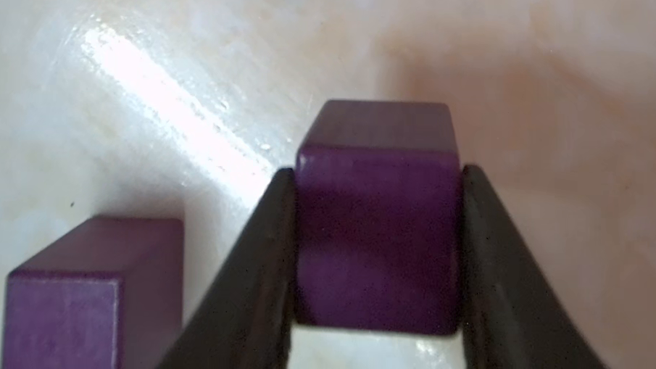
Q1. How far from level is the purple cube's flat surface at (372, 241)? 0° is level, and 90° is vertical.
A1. 3°

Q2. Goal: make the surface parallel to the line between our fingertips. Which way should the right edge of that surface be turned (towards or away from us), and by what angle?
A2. Turn it 4° away from us

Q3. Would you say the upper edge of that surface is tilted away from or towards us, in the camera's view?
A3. Towards us

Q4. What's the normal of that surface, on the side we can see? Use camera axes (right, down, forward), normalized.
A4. (-0.15, 0.36, -0.92)

